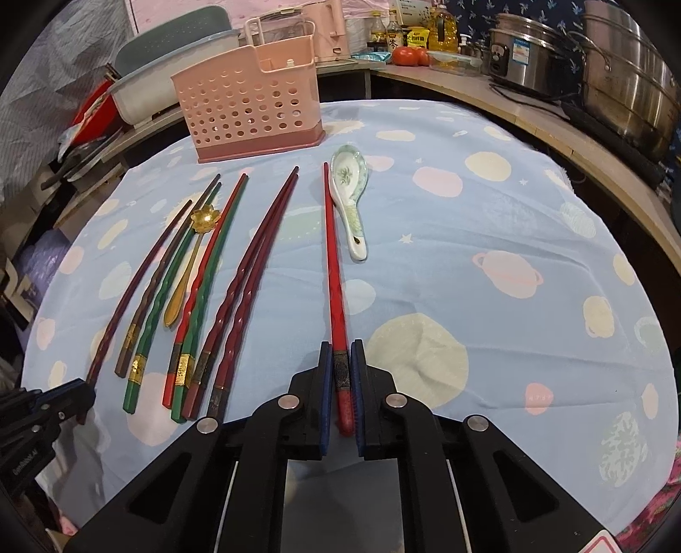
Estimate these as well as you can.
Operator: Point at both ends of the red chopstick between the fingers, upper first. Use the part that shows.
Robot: (325, 162) and (348, 436)
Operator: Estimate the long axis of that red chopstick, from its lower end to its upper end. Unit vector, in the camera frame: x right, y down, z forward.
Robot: (-0.08, -0.75, 0.66)
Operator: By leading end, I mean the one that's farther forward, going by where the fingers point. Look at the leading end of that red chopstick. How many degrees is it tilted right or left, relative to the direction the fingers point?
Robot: left by 6 deg
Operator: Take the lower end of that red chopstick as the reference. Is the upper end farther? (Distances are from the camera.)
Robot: yes
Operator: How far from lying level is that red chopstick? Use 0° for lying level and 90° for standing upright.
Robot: 2 deg
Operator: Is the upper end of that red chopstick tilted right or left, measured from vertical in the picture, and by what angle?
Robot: left by 5 deg
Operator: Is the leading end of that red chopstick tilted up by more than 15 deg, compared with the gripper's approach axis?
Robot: yes
